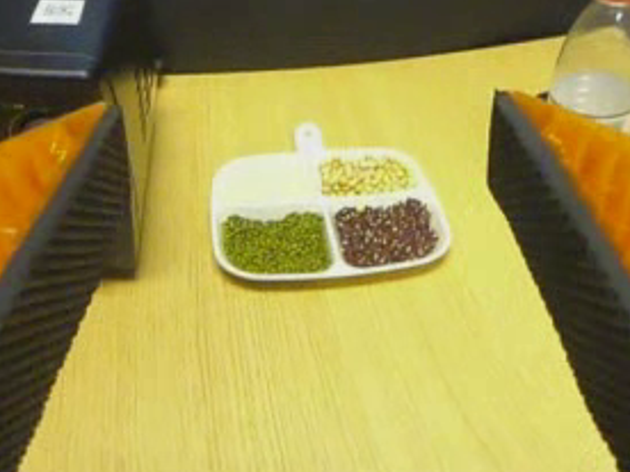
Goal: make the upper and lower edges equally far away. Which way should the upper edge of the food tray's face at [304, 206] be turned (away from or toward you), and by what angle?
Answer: Turn it 45° toward me
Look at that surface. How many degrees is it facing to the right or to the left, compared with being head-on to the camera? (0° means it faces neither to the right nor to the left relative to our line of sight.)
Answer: 4° to the left
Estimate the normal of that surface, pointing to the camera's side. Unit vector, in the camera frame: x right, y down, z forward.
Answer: (-0.05, -0.67, -0.74)
